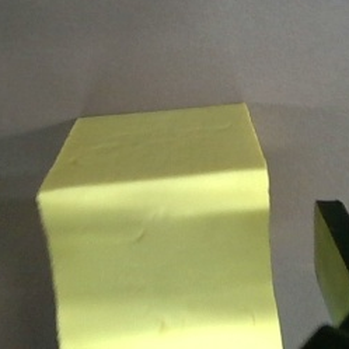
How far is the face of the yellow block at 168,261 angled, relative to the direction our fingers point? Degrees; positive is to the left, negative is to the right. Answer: -2
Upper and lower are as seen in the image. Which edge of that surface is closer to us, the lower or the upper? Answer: Upper
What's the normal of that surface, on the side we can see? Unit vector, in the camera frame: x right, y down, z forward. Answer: (0.02, 0.34, -0.94)
